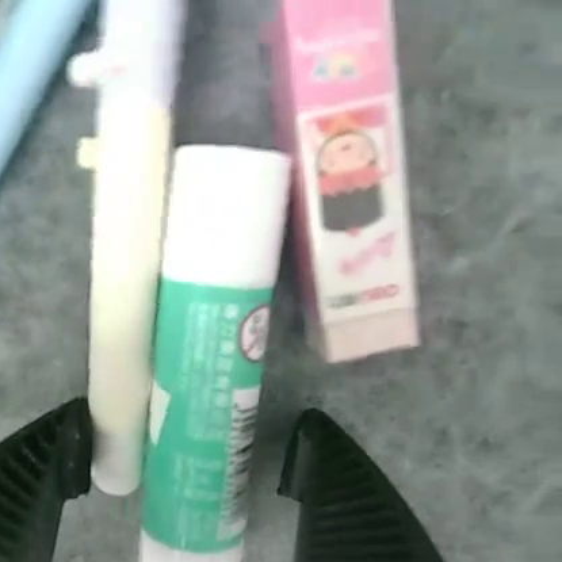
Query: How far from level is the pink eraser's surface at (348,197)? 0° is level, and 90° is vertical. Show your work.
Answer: Normal (right, down, forward): [0.16, 0.12, -0.98]
Up: [0.17, 0.12, -0.98]
Result: 1°
